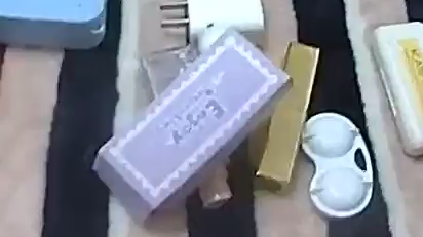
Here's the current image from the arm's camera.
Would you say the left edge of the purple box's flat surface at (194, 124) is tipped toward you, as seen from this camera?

nope

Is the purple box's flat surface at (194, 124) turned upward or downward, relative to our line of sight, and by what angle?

4 degrees upward

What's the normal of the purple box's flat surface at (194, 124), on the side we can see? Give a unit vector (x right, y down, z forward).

[-0.13, -0.07, -0.99]

